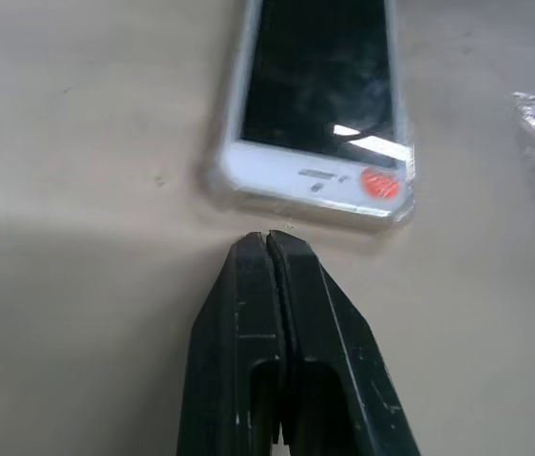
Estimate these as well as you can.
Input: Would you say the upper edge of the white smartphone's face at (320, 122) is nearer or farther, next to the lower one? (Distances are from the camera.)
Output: Farther
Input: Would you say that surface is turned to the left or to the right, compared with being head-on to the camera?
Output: Right
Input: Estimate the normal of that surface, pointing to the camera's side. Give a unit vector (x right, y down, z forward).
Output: (0.19, -0.41, -0.89)
